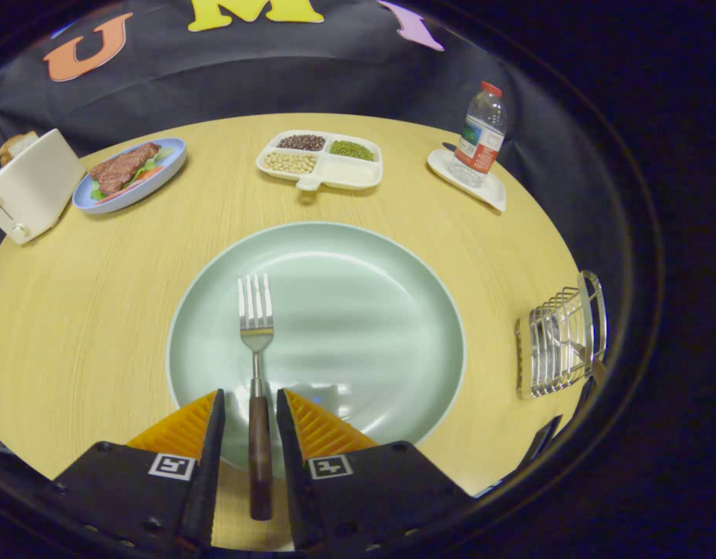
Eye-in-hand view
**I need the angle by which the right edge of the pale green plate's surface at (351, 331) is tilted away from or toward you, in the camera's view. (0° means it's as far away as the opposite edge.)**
13° away from me

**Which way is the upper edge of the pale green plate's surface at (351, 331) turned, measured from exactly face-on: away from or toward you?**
away from me

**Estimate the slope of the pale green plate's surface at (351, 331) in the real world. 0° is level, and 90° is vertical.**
2°

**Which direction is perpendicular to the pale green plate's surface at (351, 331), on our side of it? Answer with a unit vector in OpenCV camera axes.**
[0.22, -0.49, -0.85]

